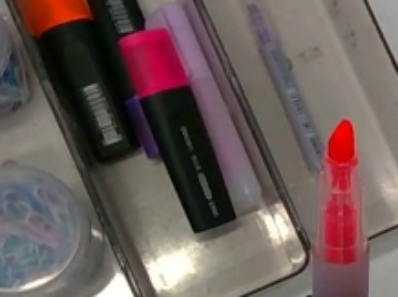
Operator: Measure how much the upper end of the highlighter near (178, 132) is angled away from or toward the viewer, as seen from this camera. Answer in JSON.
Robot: {"direction": "away", "degrees": 10}
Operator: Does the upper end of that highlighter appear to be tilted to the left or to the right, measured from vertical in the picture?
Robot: left
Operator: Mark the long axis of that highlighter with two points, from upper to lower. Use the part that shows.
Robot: (138, 31) and (215, 227)
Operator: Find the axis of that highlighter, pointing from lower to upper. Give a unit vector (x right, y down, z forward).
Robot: [-0.35, -0.93, 0.13]
